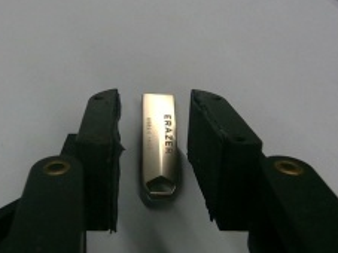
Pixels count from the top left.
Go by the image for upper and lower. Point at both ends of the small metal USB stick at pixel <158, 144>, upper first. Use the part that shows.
<158, 94> and <159, 197>
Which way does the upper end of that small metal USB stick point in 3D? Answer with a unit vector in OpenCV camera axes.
(-0.02, -0.91, 0.42)
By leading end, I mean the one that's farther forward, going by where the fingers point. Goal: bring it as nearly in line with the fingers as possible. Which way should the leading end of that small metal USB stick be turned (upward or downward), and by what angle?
Turn it down by 42°
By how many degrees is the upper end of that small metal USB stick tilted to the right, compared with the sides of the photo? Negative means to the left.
0
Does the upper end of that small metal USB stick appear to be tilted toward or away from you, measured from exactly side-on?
Away
